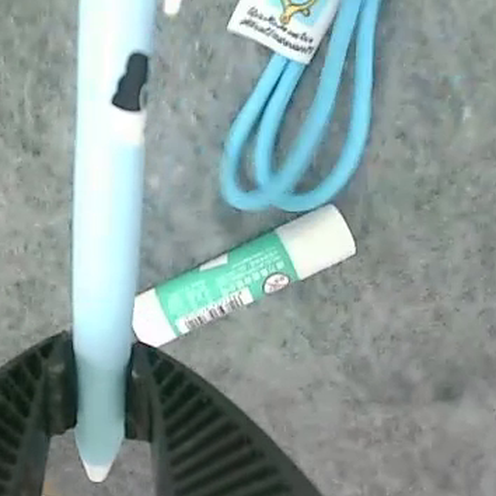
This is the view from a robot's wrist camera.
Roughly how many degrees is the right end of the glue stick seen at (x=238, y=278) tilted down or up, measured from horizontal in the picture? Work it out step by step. Ends: right (x=348, y=225); left (x=133, y=329)
Result: Up by 26°
